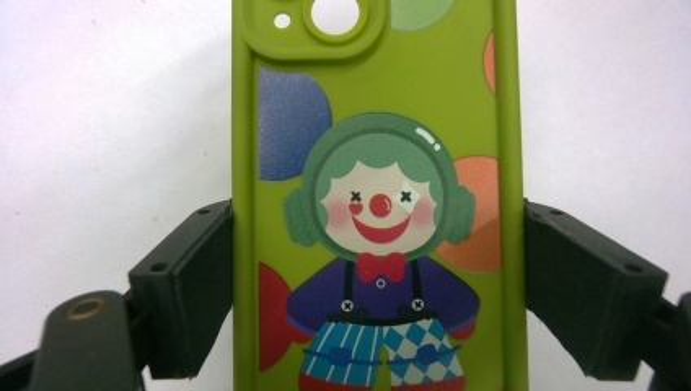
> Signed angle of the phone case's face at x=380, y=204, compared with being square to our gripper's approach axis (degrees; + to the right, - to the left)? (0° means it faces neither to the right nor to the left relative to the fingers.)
1
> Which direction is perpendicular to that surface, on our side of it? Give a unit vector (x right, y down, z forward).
[0.02, -0.01, -1.00]
